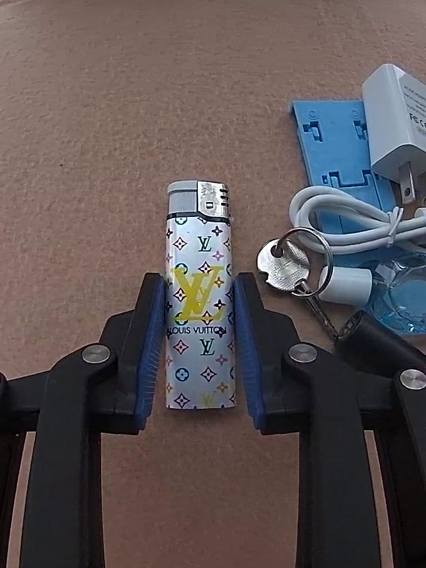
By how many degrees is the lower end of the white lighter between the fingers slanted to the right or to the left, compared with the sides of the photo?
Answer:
Right by 1°.
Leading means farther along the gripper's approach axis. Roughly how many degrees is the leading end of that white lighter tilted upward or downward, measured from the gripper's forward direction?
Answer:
Up by 49°.
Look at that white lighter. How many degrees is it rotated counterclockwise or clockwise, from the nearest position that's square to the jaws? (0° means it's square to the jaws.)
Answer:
CCW by 2°.
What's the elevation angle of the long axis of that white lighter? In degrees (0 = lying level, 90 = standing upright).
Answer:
2°.
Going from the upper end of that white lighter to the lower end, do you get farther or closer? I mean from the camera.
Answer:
Closer.
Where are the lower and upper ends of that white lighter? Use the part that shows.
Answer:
x=202, y=410 and x=197, y=179
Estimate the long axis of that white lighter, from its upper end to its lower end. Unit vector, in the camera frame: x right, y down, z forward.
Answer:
x=0.03, y=0.98, z=-0.18
